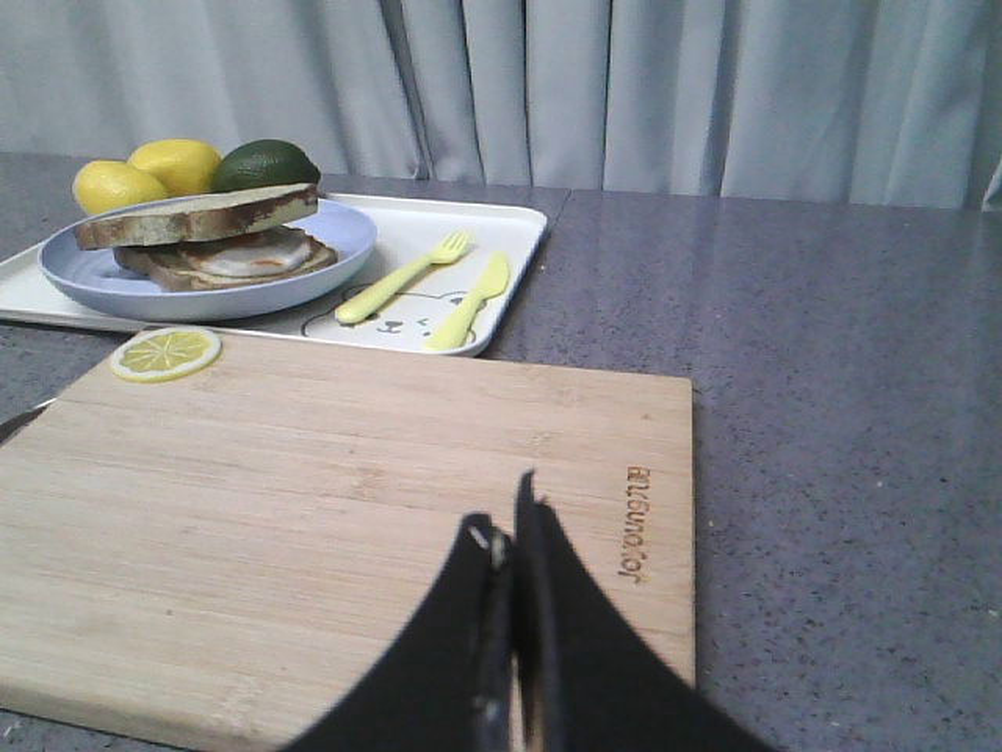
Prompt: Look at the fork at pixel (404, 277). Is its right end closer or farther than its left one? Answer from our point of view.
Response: Farther

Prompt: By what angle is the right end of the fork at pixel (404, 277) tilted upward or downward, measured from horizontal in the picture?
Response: 32 deg upward

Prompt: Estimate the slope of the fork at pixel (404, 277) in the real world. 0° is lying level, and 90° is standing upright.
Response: 0 deg

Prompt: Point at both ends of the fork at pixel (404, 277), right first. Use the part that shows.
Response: (470, 235) and (337, 319)

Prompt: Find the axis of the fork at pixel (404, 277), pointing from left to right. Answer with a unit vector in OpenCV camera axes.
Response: (0.46, -0.45, 0.76)

